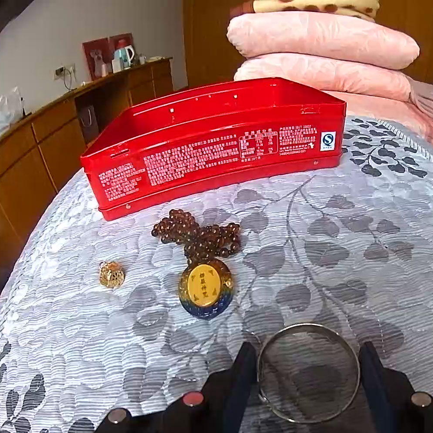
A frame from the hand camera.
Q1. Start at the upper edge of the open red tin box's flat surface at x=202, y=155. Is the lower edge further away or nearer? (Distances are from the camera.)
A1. further away

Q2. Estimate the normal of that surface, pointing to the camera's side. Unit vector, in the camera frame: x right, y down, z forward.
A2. (0.14, 0.54, -0.83)

